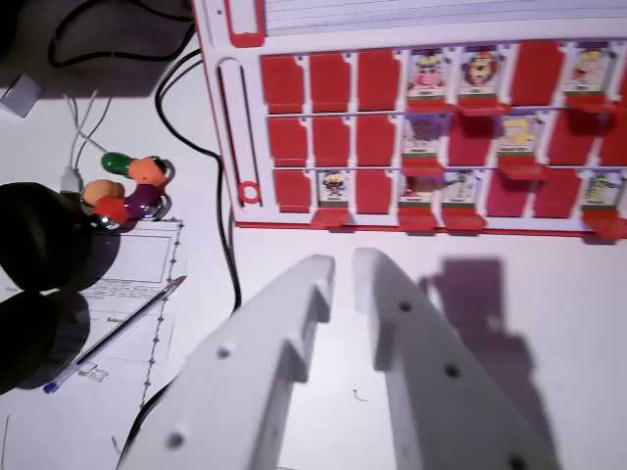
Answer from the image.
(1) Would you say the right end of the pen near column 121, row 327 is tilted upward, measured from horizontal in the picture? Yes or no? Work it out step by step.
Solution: Ends: right column 185, row 276; left column 44, row 391
Result: Yes
